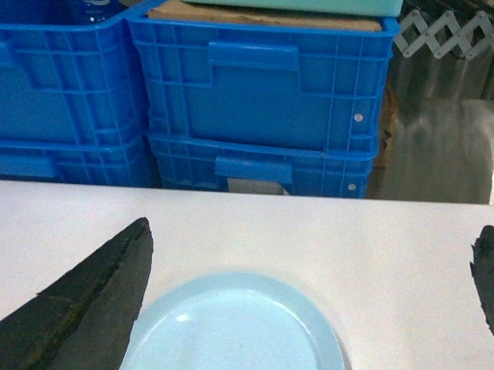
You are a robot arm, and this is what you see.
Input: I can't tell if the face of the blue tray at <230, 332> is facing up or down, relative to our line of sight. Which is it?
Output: Up.
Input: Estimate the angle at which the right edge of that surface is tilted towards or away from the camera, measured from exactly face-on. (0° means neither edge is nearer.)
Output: Towards by 5°.
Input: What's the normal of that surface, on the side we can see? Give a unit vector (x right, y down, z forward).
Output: [-0.04, -0.78, -0.62]
